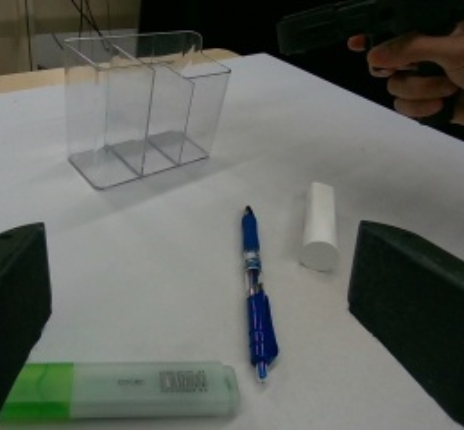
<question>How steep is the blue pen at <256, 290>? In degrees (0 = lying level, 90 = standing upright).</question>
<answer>0°</answer>
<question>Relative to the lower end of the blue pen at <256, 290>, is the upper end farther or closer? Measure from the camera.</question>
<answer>farther</answer>
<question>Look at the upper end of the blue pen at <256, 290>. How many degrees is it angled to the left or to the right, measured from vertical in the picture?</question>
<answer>left by 7°</answer>
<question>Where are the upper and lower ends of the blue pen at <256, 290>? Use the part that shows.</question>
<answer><245, 207> and <266, 380></answer>
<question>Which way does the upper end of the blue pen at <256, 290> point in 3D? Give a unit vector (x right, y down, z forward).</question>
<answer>(-0.05, -0.63, 0.77)</answer>
